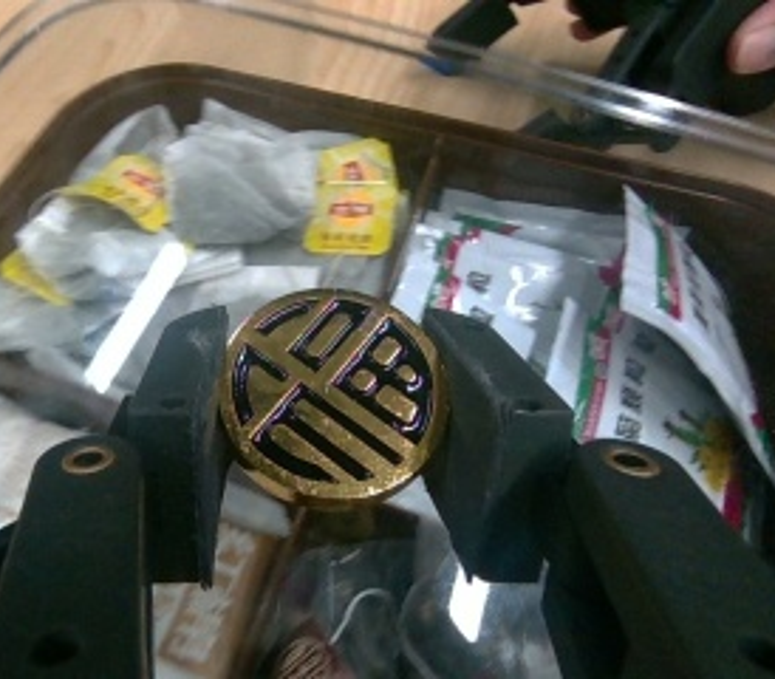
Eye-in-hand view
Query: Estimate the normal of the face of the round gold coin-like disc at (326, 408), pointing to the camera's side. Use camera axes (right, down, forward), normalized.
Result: x=0.12, y=-0.55, z=-0.83
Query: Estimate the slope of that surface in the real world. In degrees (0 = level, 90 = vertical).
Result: 3 degrees
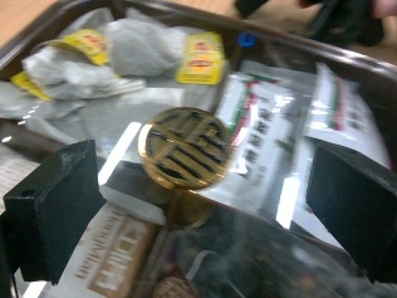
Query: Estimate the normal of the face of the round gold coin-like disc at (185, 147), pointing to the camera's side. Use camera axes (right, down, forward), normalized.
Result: x=0.11, y=-0.48, z=-0.87
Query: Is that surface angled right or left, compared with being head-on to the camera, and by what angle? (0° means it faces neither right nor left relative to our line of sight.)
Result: right by 4 degrees
